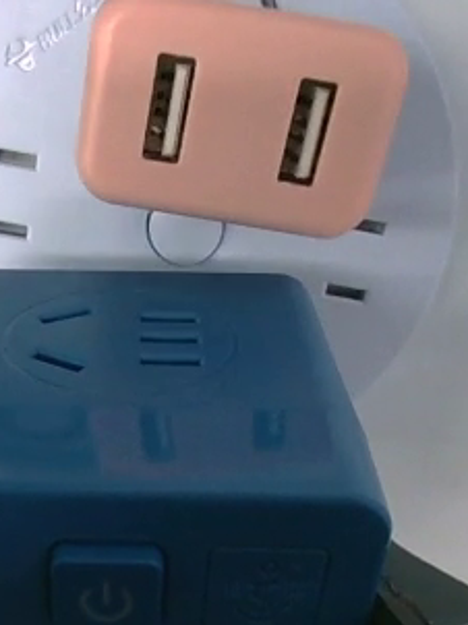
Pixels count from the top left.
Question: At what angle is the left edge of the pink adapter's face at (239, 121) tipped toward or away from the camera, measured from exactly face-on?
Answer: 6 degrees toward.

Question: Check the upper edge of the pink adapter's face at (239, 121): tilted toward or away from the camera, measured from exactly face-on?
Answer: Toward.

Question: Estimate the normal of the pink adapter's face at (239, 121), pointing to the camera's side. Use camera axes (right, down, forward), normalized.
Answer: x=0.09, y=0.36, z=-0.93

